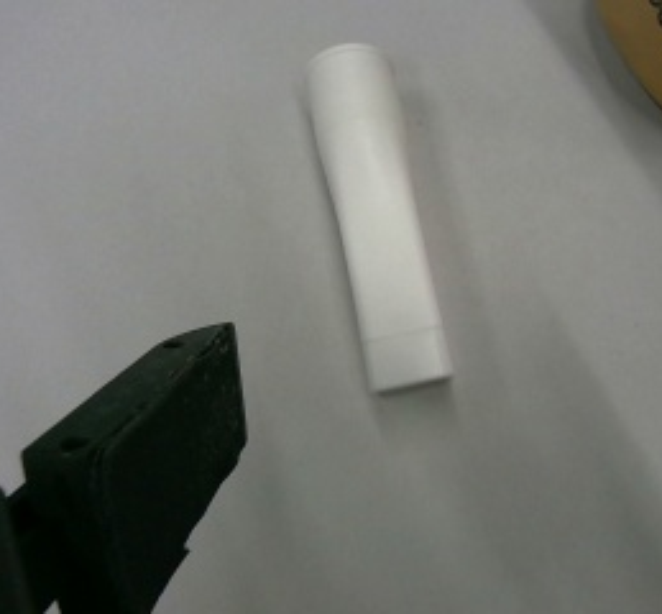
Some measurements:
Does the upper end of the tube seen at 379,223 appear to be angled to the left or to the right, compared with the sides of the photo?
Left.
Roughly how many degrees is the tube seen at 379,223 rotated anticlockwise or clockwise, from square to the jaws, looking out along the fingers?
Anticlockwise by 14 deg.
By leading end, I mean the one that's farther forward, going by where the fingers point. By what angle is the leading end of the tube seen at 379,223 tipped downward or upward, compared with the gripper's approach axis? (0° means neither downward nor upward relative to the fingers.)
Up by 63 deg.
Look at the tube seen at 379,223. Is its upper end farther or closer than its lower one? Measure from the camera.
Farther.
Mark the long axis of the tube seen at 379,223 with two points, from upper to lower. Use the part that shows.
342,45 and 413,386
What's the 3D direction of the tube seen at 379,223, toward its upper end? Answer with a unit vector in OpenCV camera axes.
[-0.18, -0.97, 0.19]
